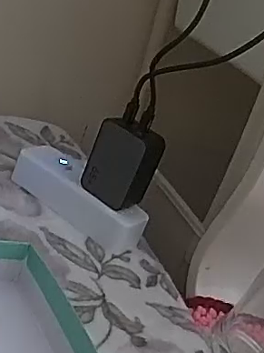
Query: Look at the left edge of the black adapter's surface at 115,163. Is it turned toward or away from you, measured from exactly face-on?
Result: Away
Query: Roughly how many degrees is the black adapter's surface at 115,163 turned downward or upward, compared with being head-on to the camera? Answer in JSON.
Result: {"direction": "down", "degrees": 11}
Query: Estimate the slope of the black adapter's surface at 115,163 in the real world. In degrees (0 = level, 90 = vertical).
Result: 89 deg
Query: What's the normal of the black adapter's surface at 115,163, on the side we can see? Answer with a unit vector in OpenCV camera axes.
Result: x=-0.44, y=0.18, z=-0.88
